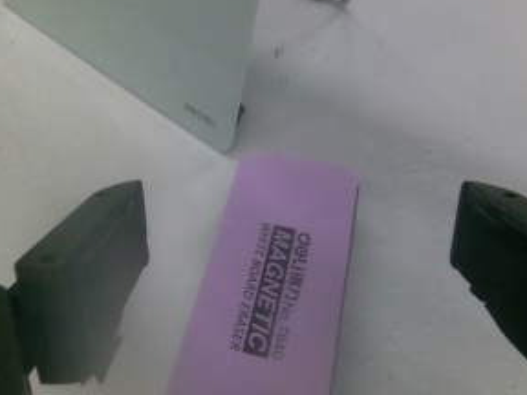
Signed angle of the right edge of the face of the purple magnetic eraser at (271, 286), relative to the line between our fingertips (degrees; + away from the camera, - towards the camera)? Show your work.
Normal (right, down, forward): [-0.03, -0.47, -0.88]
Line between the fingertips: [1.00, 0.00, 0.01]
Result: -2

